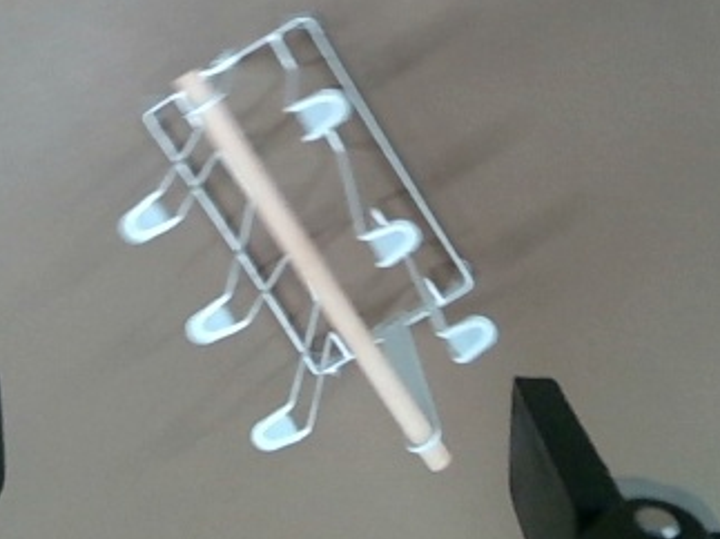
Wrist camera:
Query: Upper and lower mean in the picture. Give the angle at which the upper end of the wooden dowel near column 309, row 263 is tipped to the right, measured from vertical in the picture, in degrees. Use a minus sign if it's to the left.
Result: -33
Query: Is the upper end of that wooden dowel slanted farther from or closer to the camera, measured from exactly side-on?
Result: Closer
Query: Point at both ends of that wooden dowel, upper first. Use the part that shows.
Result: column 185, row 73 and column 443, row 468
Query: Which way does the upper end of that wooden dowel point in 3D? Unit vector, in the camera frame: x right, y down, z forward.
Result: (-0.52, -0.80, -0.32)
